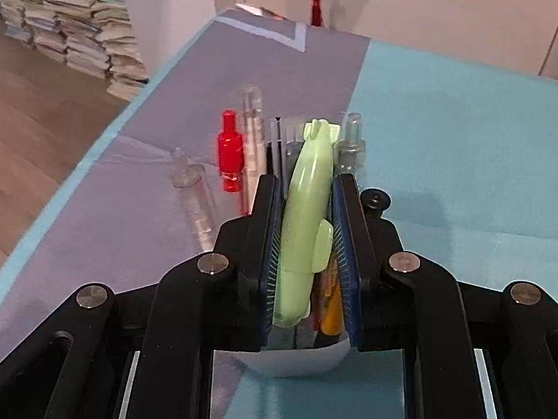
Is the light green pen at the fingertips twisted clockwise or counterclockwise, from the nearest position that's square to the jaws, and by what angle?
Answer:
Clockwise by 11°.
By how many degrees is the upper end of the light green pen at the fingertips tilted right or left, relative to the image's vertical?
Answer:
Right by 9°.
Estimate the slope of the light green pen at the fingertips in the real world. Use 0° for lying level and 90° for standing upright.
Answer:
28°.
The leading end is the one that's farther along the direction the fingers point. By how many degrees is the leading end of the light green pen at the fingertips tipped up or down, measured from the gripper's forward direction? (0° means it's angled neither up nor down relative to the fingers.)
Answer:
Up by 56°.
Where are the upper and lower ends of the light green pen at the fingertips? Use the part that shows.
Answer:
(322, 119) and (289, 328)
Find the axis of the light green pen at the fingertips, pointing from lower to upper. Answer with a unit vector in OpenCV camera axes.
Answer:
[0.17, -0.99, 0.01]
